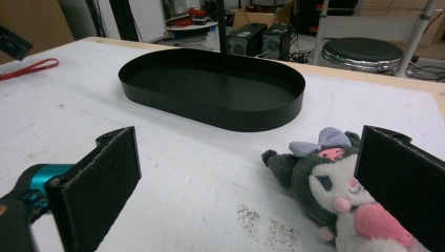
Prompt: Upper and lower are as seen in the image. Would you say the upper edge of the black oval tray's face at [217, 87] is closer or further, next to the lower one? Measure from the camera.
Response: Further.

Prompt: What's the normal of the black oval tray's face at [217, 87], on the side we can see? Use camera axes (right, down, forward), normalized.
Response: [-0.06, -0.78, -0.62]

